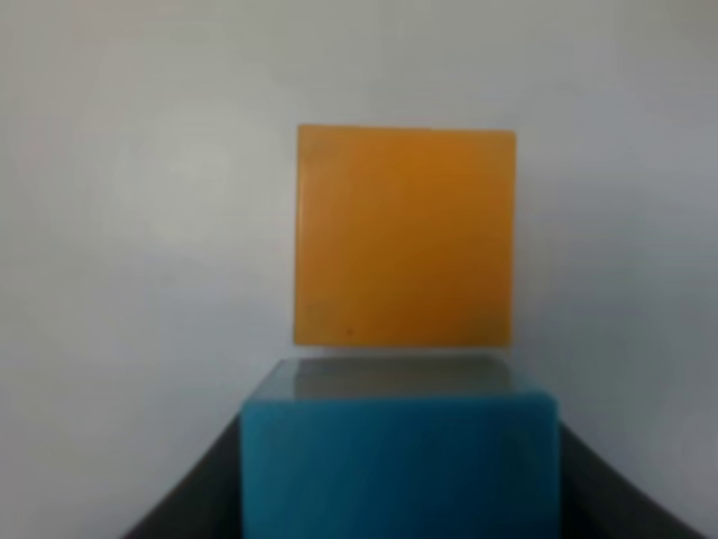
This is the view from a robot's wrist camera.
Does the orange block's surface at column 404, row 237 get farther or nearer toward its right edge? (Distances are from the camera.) Farther.
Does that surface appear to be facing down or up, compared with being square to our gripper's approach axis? Up.
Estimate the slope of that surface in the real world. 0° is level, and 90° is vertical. 0 degrees.
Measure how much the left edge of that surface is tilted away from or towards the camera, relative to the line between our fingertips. Towards the camera by 3 degrees.
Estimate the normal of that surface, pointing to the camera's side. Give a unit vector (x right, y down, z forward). (0.09, 0.02, -1.00)
